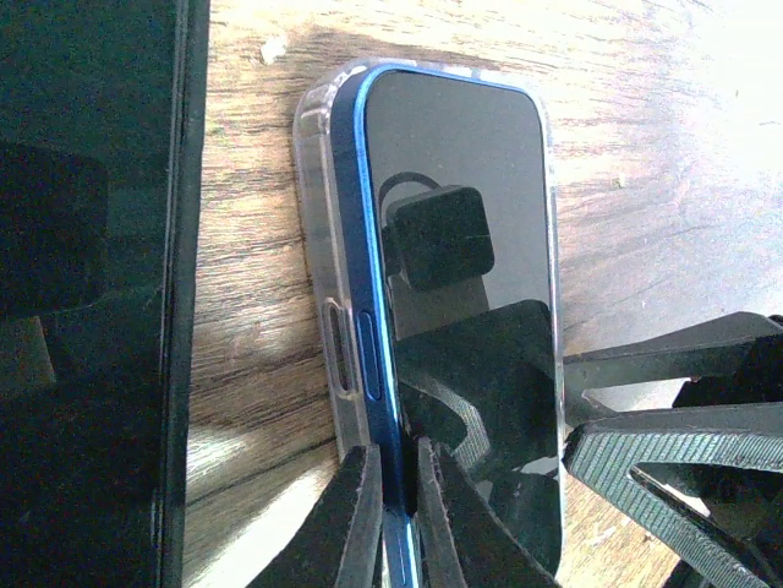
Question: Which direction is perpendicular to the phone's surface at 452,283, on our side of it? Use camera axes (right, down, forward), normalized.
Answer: (0.68, 0.04, -0.73)

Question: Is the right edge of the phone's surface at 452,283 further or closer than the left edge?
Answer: further

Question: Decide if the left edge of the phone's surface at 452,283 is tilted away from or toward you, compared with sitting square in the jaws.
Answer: toward me

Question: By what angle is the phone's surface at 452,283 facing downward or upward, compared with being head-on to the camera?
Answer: 2 deg downward

